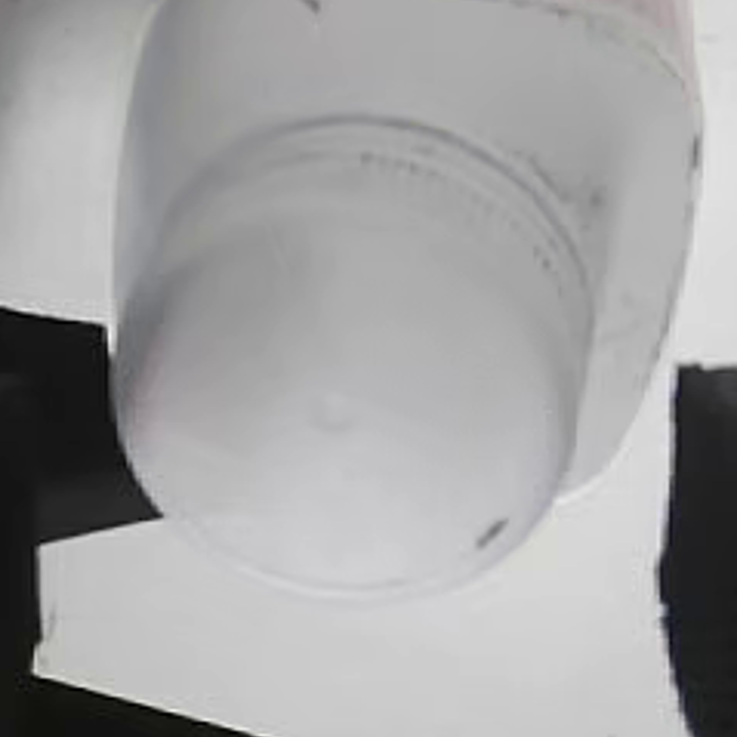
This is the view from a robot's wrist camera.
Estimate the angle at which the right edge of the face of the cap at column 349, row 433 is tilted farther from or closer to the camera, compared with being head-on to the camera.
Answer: Closer to the camera by 9°.
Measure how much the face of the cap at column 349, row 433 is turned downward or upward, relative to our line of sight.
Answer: Downward by 36°.
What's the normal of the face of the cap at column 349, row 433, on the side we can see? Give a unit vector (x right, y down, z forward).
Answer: [-0.12, 0.54, -0.83]
